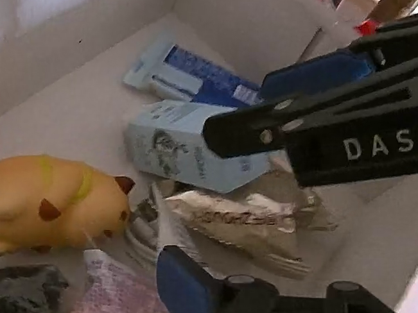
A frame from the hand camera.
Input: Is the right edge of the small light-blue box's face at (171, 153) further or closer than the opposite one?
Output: closer
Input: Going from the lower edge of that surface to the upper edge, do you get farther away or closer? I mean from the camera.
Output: closer
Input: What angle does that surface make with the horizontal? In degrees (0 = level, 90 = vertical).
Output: 77 deg
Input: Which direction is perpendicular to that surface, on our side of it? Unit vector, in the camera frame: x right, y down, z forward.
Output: x=-0.63, y=0.33, z=-0.70
